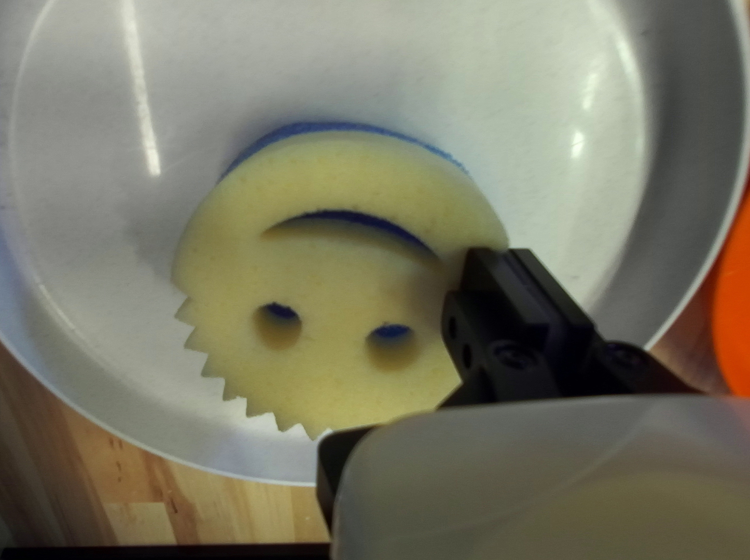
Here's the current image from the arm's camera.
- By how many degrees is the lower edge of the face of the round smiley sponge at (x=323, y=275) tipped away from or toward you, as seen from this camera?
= Away by 27 degrees.
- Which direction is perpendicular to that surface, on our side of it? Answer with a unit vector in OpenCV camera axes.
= (0.06, 0.47, -0.88)
